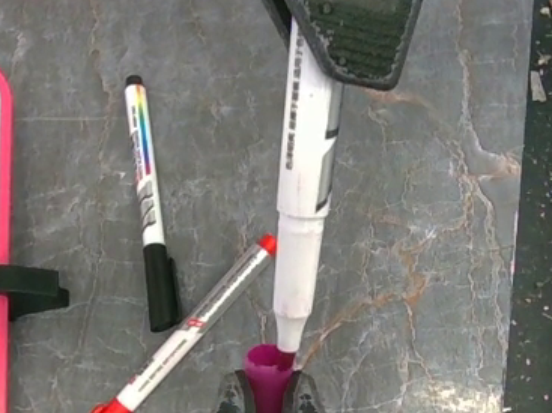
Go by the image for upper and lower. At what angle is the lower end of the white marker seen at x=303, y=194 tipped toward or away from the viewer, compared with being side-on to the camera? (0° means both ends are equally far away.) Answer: 19 degrees away.
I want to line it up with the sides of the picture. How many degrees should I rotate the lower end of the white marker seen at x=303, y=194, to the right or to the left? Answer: Turn it 5 degrees right.
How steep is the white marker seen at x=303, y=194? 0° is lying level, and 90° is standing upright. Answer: 44 degrees.
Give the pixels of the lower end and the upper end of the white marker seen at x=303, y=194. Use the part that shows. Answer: x=289, y=352 and x=319, y=23
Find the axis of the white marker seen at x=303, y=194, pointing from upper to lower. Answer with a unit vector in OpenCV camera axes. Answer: x=-0.07, y=0.94, z=0.32
